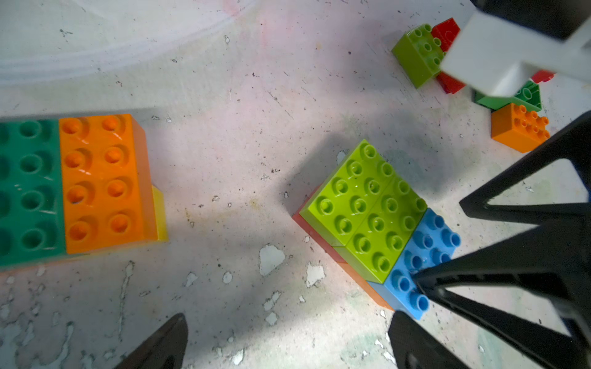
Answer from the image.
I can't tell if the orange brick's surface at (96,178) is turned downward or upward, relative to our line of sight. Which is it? Upward
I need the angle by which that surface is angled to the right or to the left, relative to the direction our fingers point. 16° to the right
